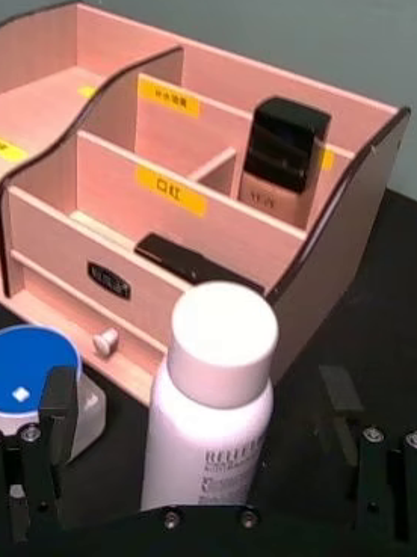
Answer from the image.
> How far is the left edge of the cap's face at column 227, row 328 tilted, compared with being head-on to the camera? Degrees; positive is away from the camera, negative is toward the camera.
-12
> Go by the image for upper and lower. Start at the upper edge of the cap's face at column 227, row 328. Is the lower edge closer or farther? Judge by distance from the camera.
closer
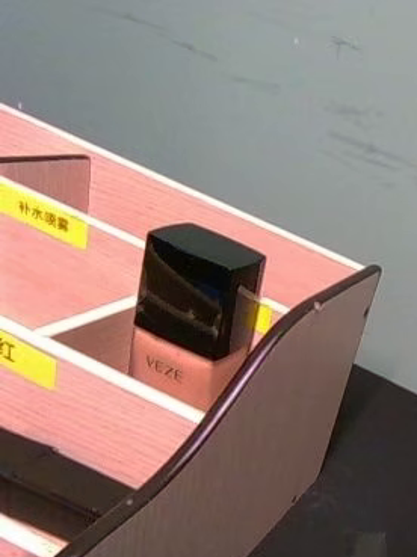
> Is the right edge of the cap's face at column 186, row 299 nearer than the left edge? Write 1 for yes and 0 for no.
1
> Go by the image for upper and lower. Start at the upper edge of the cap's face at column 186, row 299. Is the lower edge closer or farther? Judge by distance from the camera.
farther
